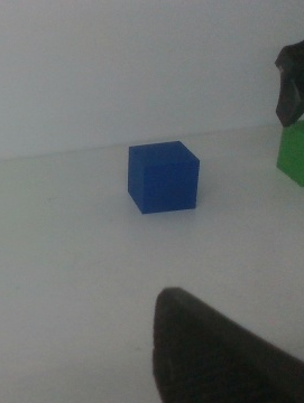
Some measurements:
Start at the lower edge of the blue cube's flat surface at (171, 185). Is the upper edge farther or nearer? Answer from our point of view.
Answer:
nearer
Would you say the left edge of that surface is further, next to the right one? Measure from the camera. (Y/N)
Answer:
N
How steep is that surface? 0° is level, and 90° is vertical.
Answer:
88°
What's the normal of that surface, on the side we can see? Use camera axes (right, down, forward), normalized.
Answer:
x=0.26, y=0.49, z=-0.83
